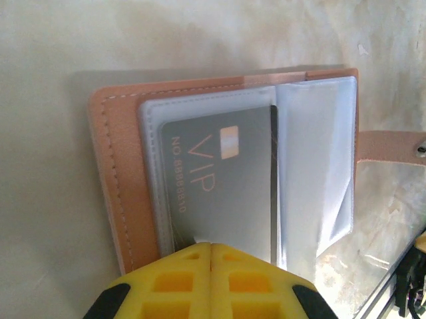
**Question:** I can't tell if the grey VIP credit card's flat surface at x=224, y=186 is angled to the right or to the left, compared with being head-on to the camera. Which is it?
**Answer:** right

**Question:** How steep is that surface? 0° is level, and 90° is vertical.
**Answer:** 1 deg

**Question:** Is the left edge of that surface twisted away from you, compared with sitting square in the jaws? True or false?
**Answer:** false

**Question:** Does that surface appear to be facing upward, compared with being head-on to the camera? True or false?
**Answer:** false

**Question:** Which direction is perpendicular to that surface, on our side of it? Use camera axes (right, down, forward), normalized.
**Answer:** [0.64, 0.13, -0.76]

